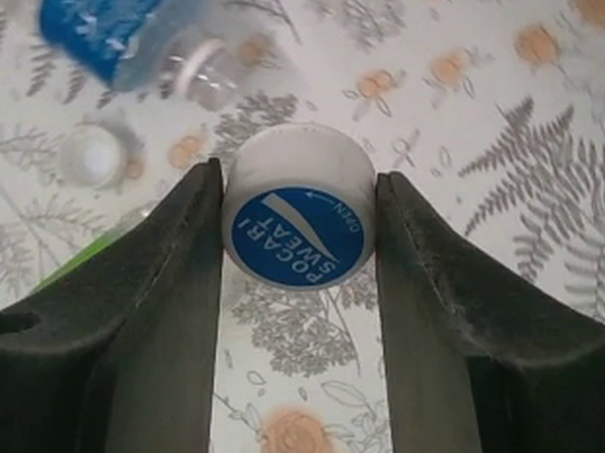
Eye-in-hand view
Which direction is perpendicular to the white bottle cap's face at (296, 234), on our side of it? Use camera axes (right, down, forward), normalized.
[-0.03, 0.64, -0.77]
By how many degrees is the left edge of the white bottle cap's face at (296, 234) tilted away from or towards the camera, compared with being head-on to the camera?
Away by 3 degrees.
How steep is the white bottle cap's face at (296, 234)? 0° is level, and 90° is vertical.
41 degrees.
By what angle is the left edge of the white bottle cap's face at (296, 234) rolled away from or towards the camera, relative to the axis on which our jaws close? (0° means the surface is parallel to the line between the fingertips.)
Away by 1 degree.
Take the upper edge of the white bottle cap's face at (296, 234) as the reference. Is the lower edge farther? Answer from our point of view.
Yes.
